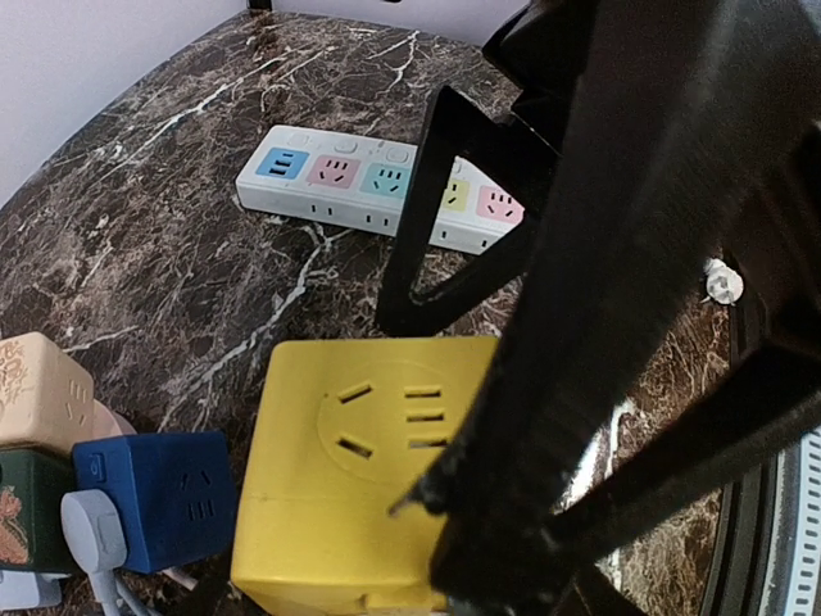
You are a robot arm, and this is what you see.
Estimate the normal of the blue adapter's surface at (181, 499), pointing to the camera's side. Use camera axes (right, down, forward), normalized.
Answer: (0.90, -0.29, -0.32)
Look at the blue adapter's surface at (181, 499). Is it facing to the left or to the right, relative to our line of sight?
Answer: right
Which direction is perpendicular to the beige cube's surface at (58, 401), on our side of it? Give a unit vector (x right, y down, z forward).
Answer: (0.97, -0.19, 0.11)
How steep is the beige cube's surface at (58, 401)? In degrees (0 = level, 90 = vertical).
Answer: 85 degrees
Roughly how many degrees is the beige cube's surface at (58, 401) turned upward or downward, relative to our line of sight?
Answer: 11 degrees up
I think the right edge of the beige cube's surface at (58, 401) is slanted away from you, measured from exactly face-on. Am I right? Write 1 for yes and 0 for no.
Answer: 1
